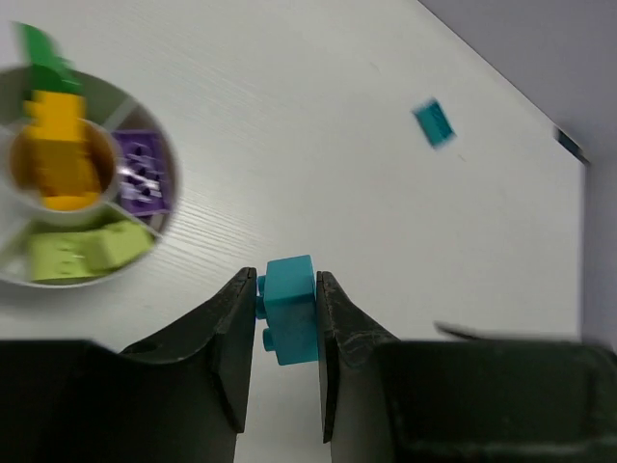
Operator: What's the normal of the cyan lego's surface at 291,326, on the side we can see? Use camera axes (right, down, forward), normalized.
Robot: (0.04, 0.43, -0.90)
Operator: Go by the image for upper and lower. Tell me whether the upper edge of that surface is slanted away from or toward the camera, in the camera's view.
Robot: toward
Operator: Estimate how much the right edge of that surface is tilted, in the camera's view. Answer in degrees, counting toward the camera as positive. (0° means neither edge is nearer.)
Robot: 0
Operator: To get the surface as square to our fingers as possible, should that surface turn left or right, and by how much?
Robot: turn it left by 2 degrees
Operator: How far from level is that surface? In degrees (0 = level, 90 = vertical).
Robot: 43 degrees
